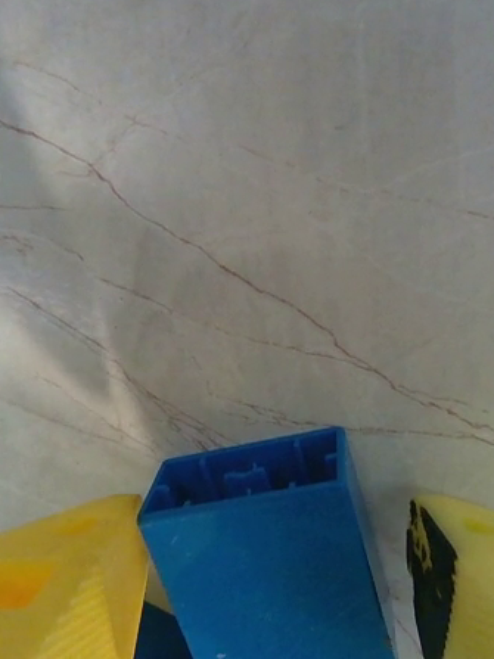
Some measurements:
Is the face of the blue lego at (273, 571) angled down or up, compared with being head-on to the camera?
down

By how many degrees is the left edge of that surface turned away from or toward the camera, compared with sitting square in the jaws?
4° away

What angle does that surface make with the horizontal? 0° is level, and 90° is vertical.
2°

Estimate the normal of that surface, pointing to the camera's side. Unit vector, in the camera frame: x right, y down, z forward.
x=-0.11, y=0.34, z=-0.94

